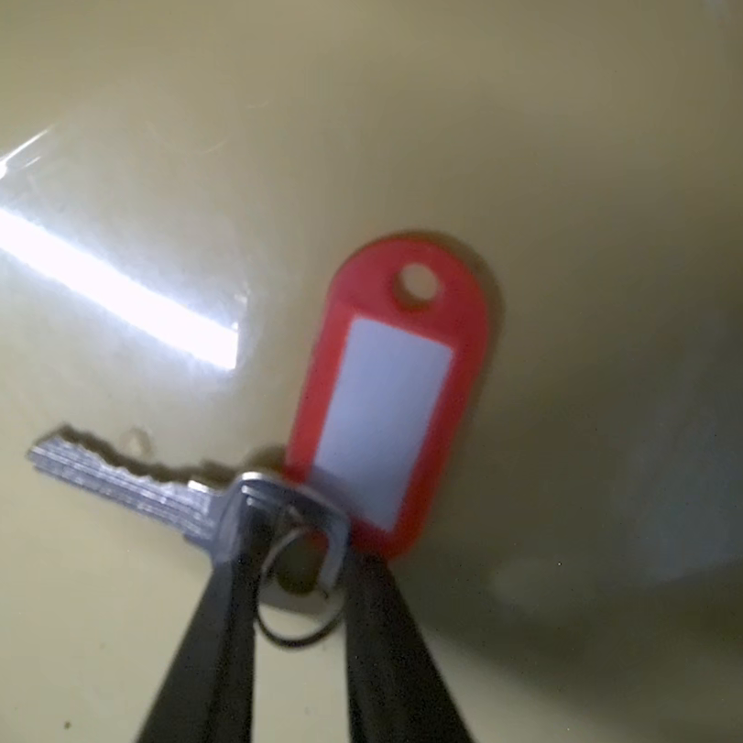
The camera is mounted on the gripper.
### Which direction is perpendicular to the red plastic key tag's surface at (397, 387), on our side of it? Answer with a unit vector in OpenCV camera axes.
x=-0.01, y=0.40, z=-0.92

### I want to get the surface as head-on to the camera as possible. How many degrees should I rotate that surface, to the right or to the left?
Turn it 2 degrees to the left

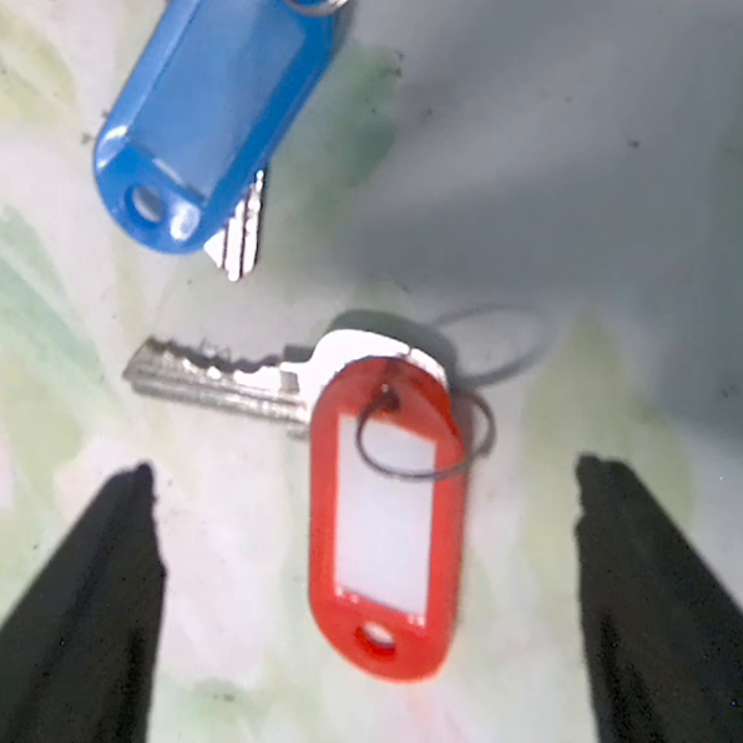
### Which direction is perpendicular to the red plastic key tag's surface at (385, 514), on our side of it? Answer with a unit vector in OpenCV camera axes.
x=-0.29, y=0.54, z=-0.79

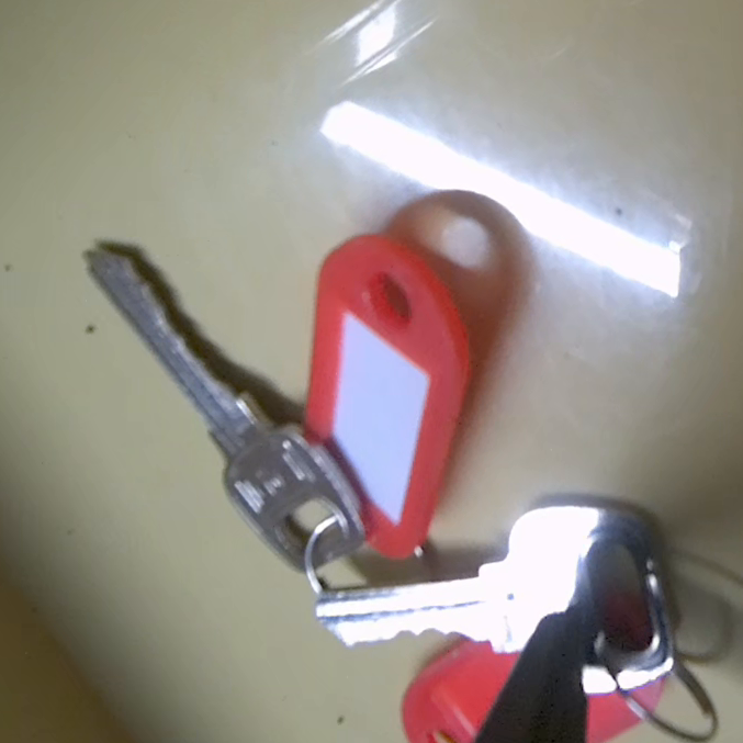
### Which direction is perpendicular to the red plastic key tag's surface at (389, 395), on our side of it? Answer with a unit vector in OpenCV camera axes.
x=-0.55, y=0.49, z=-0.68

